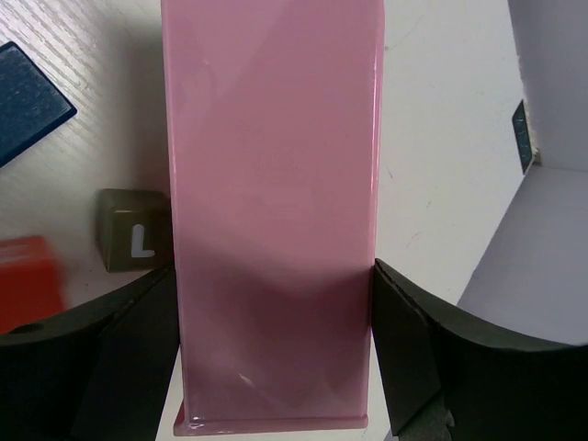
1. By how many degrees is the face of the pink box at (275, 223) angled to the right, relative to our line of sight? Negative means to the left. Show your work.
Normal (right, down, forward): x=0.07, y=0.18, z=-0.98
Result: 1
